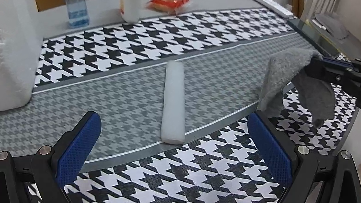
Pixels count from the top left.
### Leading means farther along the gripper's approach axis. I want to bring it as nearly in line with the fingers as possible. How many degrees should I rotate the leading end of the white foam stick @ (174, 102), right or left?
Turn it left by 2°.

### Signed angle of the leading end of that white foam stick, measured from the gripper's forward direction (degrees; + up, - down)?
24

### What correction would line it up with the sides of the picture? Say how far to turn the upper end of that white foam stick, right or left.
Turn it left by 1°.

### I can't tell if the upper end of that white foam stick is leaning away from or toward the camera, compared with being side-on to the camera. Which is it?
Away.

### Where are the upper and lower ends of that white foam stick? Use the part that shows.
(175, 60) and (173, 144)

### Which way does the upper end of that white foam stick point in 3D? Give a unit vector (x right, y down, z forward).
(0.00, -0.80, 0.60)

